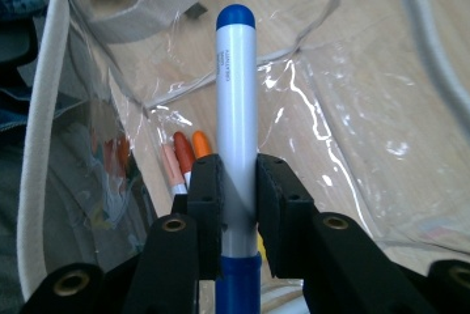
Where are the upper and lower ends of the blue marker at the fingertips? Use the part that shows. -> (236, 5) and (241, 313)
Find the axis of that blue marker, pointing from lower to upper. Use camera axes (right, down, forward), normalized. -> (-0.02, -0.99, 0.14)
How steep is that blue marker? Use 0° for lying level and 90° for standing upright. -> 2 deg
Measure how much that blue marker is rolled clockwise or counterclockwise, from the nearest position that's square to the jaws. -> 1 deg CCW
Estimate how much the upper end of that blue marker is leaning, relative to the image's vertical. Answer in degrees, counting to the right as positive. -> -1
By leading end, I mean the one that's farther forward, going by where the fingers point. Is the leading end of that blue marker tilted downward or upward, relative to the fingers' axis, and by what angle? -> 64 deg up
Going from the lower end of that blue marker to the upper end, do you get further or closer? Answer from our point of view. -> further
